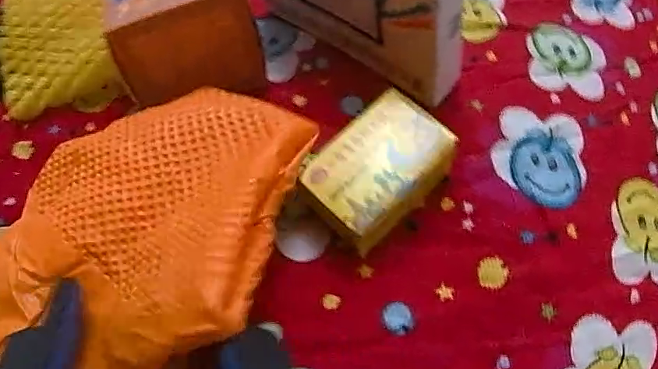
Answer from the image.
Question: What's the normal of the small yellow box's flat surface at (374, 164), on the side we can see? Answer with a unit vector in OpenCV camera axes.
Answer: (-0.08, -0.47, -0.88)

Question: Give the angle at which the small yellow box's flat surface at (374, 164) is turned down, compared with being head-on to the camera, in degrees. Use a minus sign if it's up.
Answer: -30

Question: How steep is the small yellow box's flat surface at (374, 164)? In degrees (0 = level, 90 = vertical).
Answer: 4°

